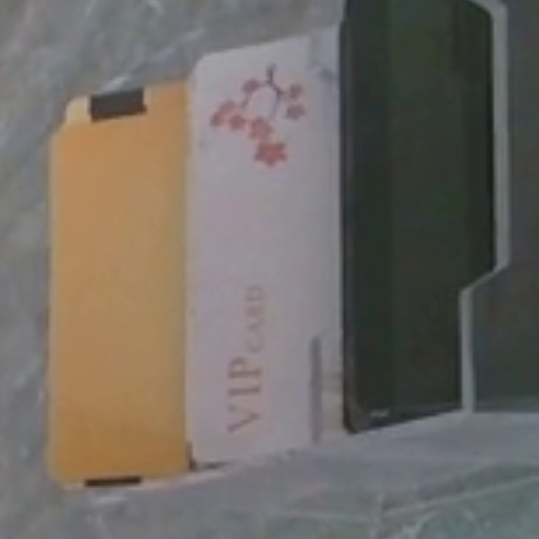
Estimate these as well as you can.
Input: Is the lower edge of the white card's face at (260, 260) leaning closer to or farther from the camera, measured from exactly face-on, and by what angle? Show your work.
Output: Normal (right, down, forward): [-0.26, -0.32, -0.91]
Result: 20° closer
